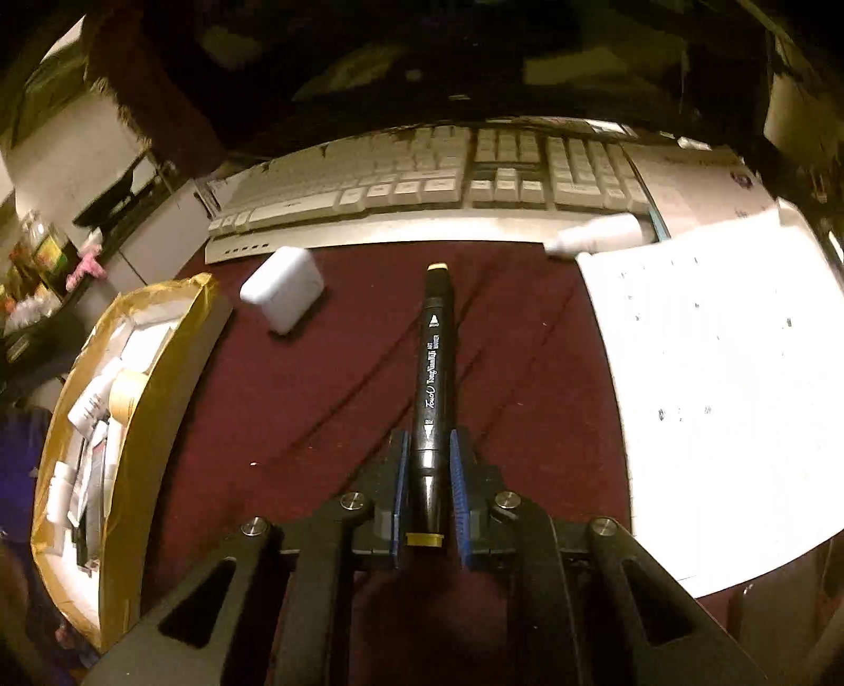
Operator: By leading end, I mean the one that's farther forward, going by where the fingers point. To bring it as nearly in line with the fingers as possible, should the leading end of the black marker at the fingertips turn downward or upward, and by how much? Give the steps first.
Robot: Ends: upper (439, 263); lower (426, 546)
Axis, lower to upper (right, down, forward): x=0.06, y=-0.78, z=0.63
Fingers: x=0.00, y=-0.22, z=0.98
Result: turn it down by 39 degrees
